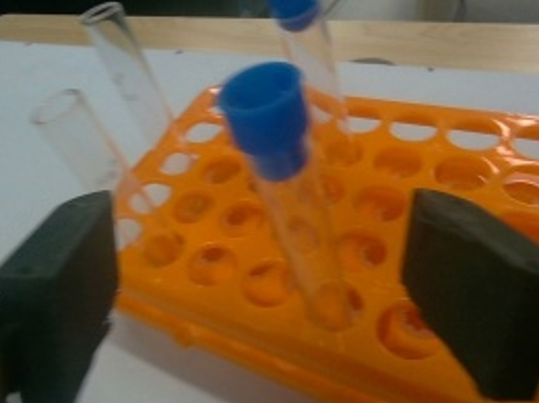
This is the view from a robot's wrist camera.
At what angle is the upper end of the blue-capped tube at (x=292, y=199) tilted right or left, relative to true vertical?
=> Left by 6 degrees.
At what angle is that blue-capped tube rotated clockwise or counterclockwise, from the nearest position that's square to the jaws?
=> Counterclockwise by 21 degrees.
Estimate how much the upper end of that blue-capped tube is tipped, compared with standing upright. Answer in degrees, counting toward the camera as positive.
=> 2
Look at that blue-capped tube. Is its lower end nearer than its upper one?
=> Nope.
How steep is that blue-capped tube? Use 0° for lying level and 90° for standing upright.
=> 84 degrees.
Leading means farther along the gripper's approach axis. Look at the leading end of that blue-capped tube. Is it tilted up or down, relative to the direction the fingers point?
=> Down.
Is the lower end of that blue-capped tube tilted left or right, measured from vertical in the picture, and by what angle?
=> Right by 18 degrees.
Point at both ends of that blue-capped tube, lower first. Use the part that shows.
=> (x=333, y=331) and (x=250, y=67)
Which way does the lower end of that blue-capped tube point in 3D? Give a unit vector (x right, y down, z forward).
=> x=0.24, y=0.65, z=0.72
